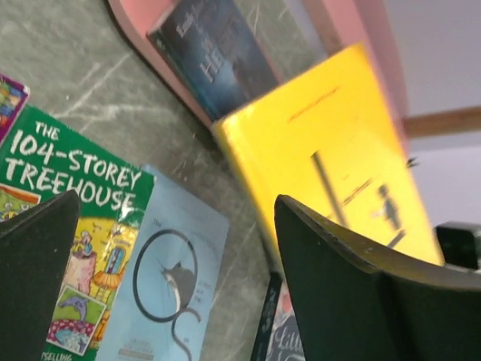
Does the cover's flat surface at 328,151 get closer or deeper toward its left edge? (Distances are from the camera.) Closer
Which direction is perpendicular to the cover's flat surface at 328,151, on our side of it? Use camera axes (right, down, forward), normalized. x=0.57, y=0.00, z=-0.82
